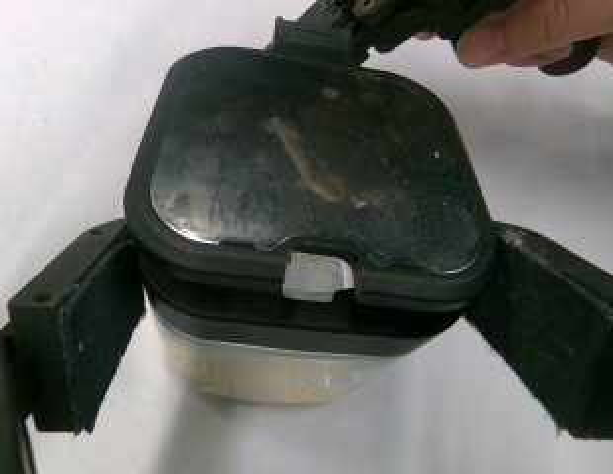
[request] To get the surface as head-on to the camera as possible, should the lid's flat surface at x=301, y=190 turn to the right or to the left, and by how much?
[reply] Turn it 14° to the left
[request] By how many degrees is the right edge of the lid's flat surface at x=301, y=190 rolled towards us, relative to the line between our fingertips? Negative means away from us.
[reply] -7
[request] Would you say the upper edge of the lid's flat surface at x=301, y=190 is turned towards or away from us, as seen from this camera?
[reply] Away from us
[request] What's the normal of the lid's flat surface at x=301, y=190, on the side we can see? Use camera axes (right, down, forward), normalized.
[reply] [0.20, -0.51, -0.83]
